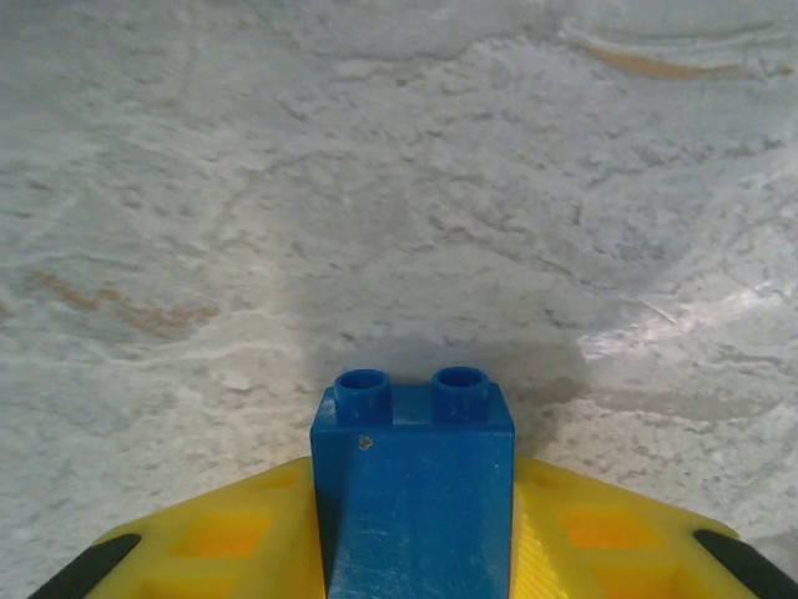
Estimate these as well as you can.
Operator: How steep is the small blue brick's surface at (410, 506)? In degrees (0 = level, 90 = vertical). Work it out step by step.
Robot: Normal (right, down, forward): x=-0.04, y=0.23, z=-0.97
Up: x=-0.05, y=0.25, z=-0.97
Result: 1 degree
